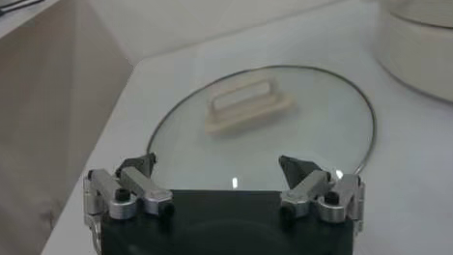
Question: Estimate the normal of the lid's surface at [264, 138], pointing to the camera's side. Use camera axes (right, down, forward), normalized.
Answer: x=-0.26, y=-0.73, z=-0.63

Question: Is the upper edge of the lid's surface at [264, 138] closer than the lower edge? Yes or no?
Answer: no

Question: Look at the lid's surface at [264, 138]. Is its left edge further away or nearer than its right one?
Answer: further away

